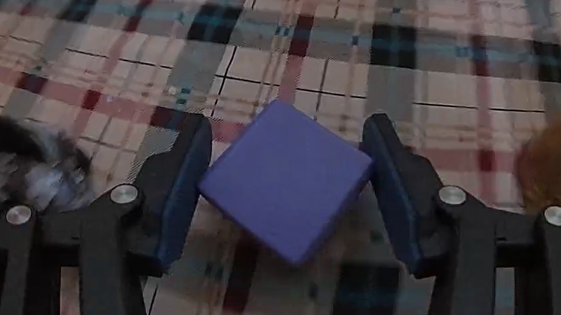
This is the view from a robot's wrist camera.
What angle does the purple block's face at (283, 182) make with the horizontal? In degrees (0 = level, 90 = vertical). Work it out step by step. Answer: Normal (right, down, forward): [0.03, -0.24, -0.97]
Up: [-0.05, -0.36, -0.93]
Result: 8°.
